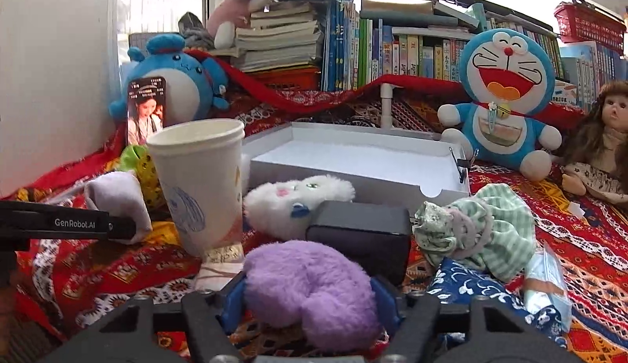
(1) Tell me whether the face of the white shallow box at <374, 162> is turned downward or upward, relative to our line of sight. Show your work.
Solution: Normal (right, down, forward): (-0.03, -0.93, -0.37)
Result: Up.
